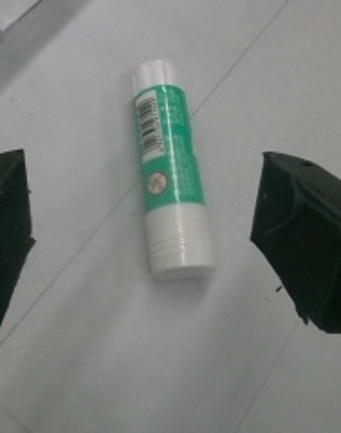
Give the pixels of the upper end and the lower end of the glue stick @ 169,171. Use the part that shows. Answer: 153,60 and 184,277
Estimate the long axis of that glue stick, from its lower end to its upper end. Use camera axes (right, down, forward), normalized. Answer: x=-0.13, y=-0.94, z=0.32
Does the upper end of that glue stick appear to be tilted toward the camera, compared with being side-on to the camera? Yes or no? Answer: no
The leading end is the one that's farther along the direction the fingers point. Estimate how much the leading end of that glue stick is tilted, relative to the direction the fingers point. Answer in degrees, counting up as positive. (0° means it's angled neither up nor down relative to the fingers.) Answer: 53
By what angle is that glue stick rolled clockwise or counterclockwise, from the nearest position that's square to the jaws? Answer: 6° counterclockwise
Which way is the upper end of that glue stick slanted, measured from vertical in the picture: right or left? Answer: left
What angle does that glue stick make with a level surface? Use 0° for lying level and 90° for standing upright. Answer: 0°
